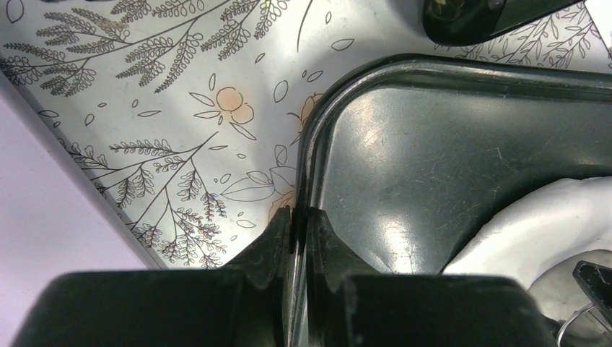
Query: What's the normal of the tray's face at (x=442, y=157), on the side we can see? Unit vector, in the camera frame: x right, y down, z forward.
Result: x=0.10, y=0.50, z=-0.86
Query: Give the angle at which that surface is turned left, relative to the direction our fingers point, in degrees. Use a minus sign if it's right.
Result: -6
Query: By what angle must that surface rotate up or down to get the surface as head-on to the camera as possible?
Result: Turn it up by 31°
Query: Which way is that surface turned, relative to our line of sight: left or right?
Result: Right
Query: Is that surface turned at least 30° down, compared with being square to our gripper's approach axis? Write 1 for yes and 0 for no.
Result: 0
